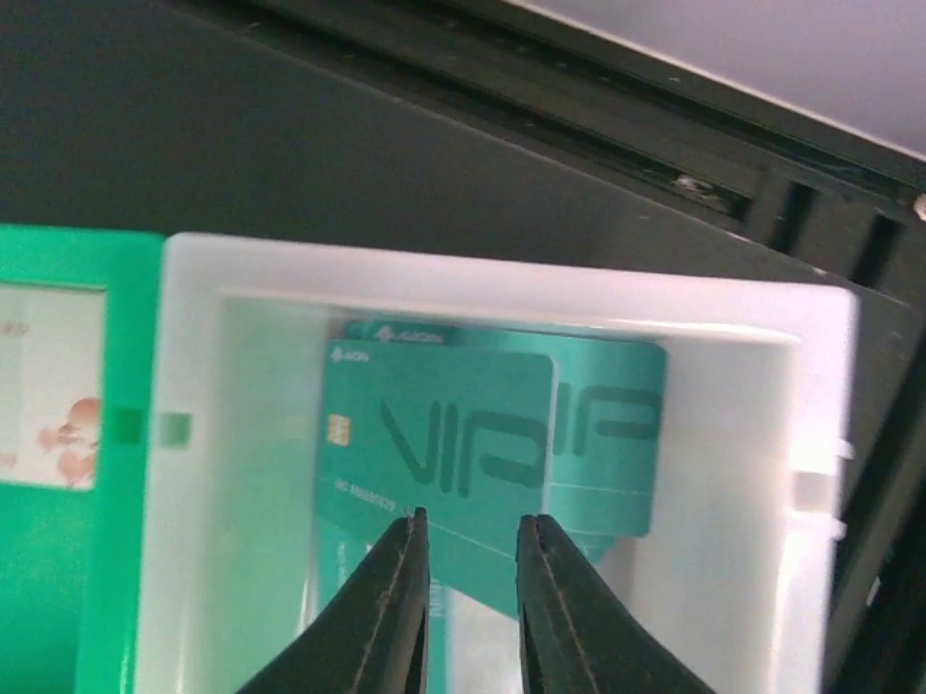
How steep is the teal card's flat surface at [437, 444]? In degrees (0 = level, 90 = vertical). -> 4 degrees
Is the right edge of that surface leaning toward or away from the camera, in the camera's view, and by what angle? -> 8 degrees toward
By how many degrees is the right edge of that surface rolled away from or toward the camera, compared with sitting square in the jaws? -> 5 degrees toward
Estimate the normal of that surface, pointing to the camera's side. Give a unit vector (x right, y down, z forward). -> (-0.09, 0.00, -1.00)
